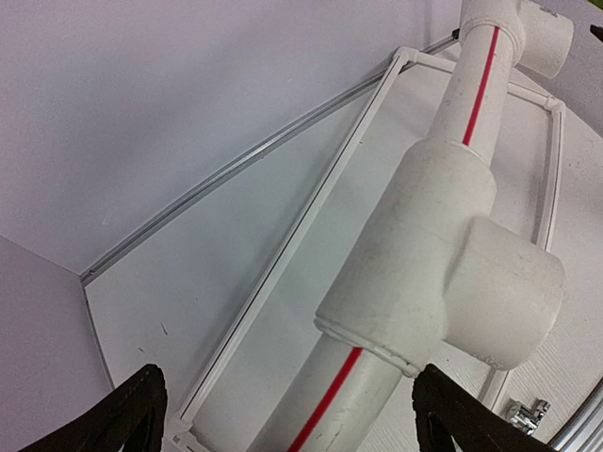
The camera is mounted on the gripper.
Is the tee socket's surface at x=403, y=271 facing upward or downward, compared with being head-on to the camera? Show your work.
Normal (right, down, forward): x=-0.27, y=-0.42, z=-0.87
Result: Up
